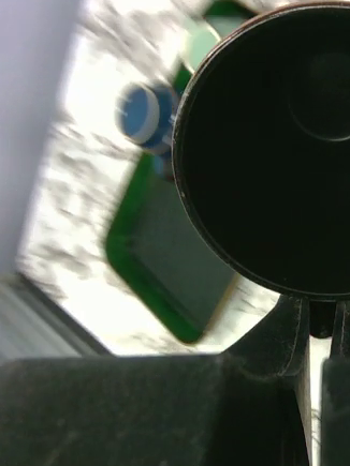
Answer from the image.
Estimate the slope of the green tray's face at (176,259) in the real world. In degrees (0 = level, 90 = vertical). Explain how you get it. Normal (right, down, forward): [-0.74, 0.02, -0.67]
Up: [-0.74, 0.02, -0.67]
Result: 0 degrees
